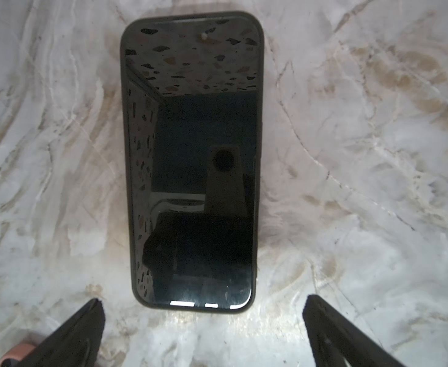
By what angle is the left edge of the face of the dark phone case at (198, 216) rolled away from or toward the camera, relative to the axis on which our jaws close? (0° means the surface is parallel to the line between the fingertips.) 3° away
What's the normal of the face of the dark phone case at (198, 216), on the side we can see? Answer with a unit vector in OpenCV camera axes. [0.06, 0.03, -1.00]
